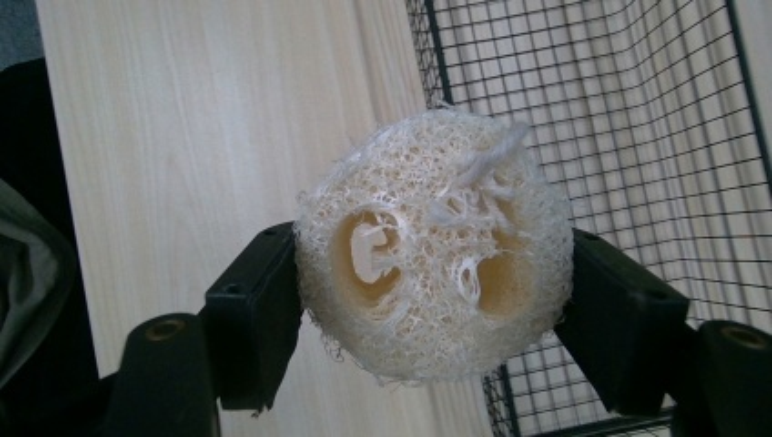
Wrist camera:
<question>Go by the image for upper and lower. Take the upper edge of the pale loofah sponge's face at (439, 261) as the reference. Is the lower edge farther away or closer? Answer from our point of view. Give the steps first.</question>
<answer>Normal (right, down, forward): (0.00, 0.12, -0.99)
Result: Farther away</answer>
